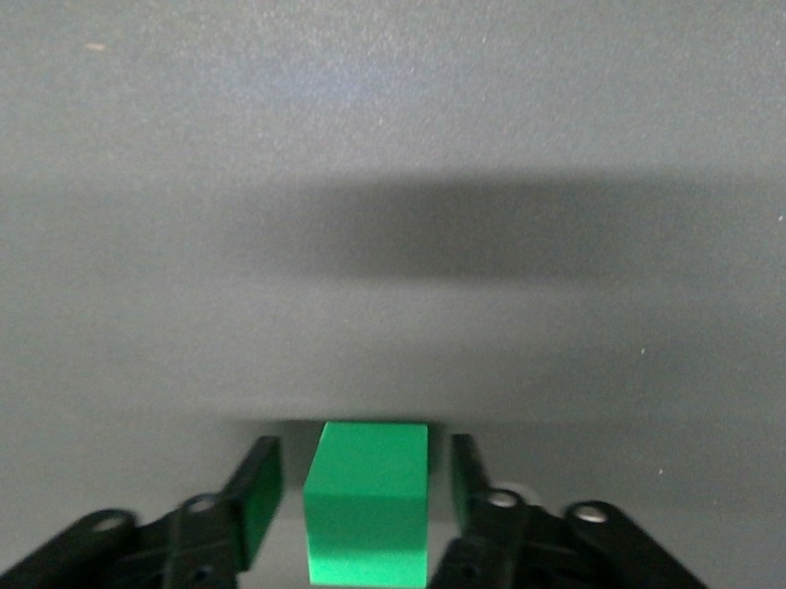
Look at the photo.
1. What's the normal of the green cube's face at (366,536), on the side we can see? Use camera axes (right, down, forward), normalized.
x=-0.07, y=0.24, z=-0.97
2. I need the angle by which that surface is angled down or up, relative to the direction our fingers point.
9° down.
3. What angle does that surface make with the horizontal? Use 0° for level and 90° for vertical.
3°.
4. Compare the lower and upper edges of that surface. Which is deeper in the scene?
The lower edge.
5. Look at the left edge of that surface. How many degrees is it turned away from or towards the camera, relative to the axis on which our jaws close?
3° away from the camera.
